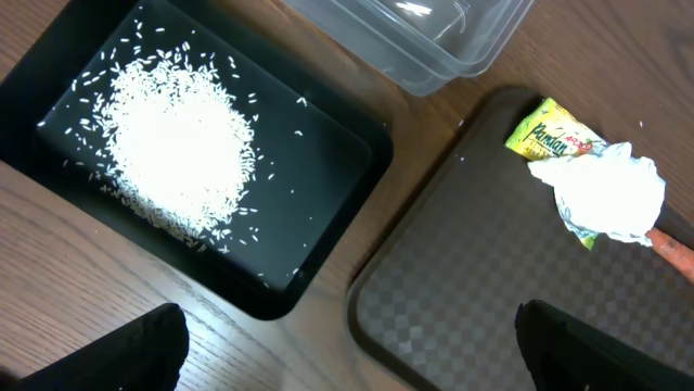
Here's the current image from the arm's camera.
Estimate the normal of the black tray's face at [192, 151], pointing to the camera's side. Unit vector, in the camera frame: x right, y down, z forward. [0.14, -0.03, -0.99]
